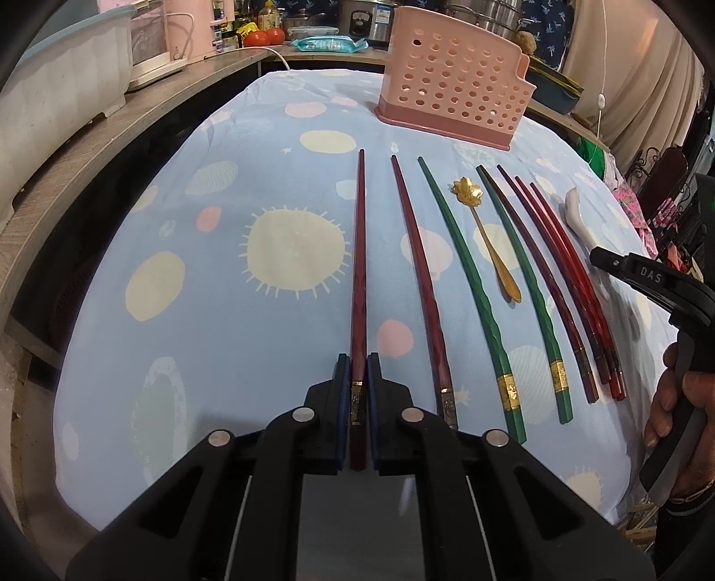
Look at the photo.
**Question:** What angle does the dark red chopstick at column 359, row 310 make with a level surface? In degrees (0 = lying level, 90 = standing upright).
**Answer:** 2°.

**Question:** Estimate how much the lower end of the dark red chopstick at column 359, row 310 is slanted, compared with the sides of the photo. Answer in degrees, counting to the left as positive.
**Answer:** 1

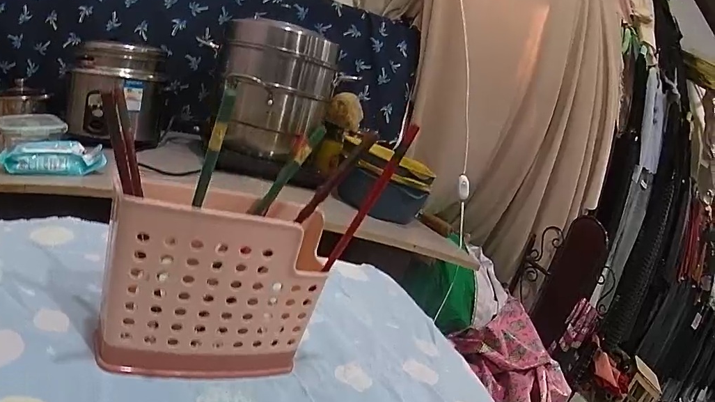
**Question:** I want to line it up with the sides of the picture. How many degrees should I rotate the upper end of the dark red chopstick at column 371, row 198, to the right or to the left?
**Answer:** Turn it 32° to the left.

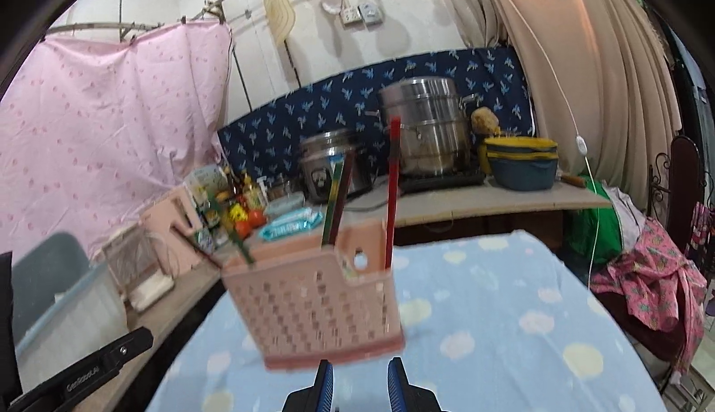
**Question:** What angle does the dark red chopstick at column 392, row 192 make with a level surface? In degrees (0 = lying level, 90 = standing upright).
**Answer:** 76°.

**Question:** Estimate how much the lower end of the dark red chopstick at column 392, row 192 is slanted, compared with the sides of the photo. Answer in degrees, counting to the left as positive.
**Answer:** 3

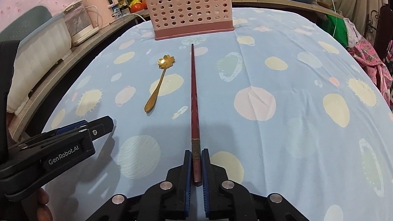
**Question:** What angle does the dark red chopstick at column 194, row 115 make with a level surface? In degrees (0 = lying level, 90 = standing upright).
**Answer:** 1°.

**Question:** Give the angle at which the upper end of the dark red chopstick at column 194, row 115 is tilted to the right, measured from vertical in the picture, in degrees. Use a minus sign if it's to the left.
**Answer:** -2

